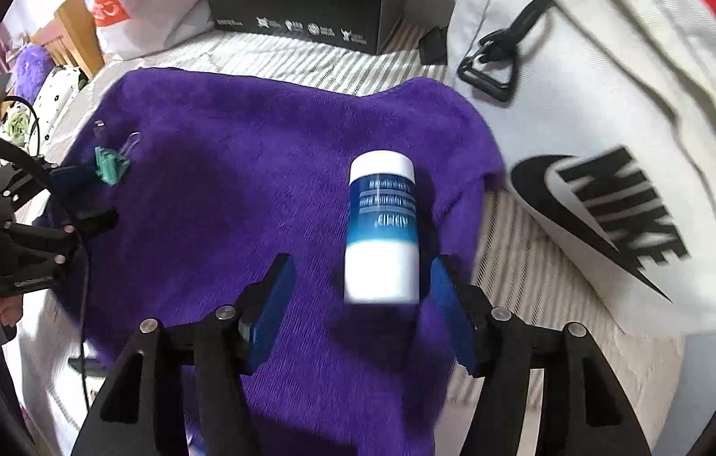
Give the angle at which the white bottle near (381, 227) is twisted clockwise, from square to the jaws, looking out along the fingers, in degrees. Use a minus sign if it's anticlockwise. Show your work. Ends: upper (380, 150); lower (381, 304)
Axis, lower to upper (right, down, forward): x=0.02, y=-0.94, z=0.33
Fingers: x=0.02, y=-0.39, z=0.92
Result: 1
